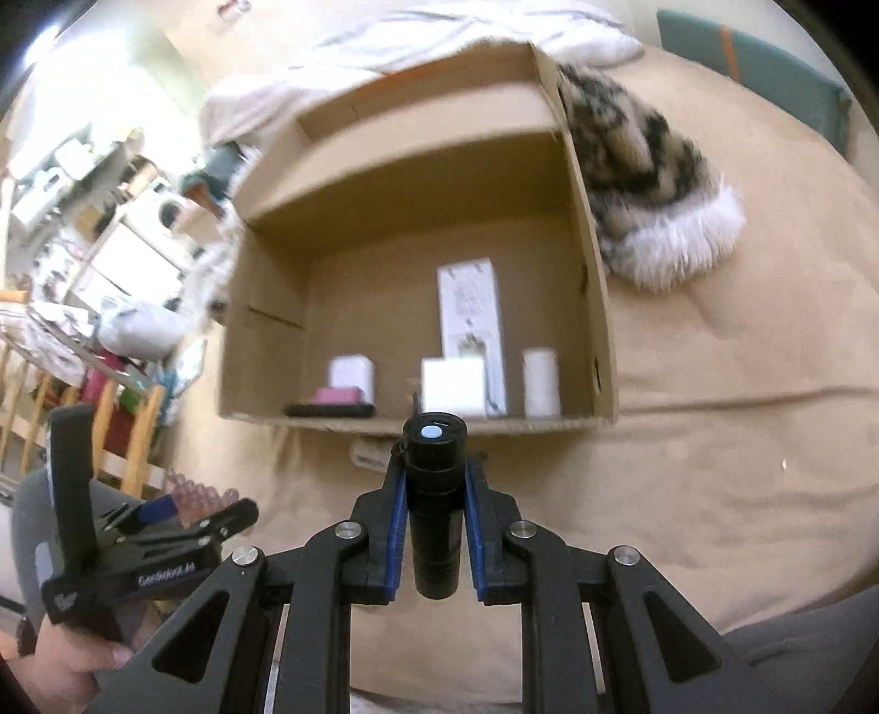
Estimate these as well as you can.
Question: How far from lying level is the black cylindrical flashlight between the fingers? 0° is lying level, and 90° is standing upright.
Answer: 45°.

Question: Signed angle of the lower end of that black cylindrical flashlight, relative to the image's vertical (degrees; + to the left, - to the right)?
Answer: -1

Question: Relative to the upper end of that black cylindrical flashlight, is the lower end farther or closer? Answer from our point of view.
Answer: Farther.

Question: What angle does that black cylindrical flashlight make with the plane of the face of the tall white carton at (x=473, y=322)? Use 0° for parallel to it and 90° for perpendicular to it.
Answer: 25°.

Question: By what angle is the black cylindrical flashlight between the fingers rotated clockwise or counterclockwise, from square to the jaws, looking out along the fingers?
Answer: Counterclockwise by 1°.

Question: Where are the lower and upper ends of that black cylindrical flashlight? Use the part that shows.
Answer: (x=437, y=599) and (x=434, y=412)

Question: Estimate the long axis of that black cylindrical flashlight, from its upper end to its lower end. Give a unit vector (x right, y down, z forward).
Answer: [0.01, 0.96, 0.29]

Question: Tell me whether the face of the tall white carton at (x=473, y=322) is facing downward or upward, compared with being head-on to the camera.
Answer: Upward.

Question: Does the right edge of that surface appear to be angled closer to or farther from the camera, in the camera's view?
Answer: Closer to the camera.

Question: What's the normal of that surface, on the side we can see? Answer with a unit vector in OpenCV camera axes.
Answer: [-0.34, -0.17, -0.93]

